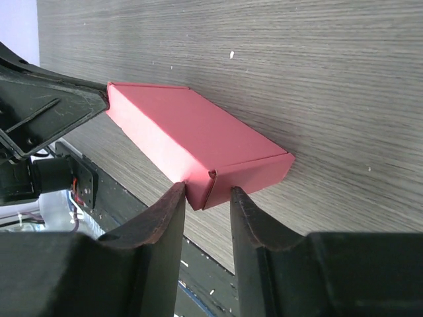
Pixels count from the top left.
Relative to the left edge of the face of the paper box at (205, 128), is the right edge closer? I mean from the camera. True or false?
False

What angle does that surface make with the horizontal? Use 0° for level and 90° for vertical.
88°

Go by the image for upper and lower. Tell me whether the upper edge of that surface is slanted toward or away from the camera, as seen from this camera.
Away

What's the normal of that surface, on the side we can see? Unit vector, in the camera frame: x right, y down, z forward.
[0.28, -0.83, -0.48]

